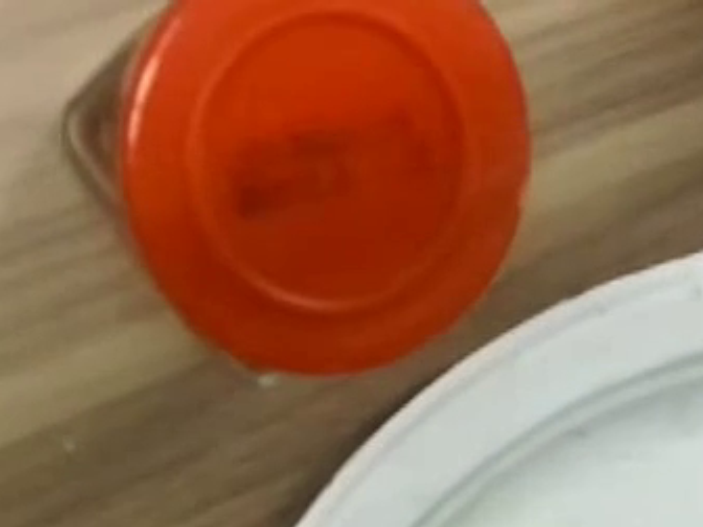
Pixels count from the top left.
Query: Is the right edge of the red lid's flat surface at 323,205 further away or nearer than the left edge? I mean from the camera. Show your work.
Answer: Normal (right, down, forward): x=0.19, y=0.05, z=-0.98
Result: Further away
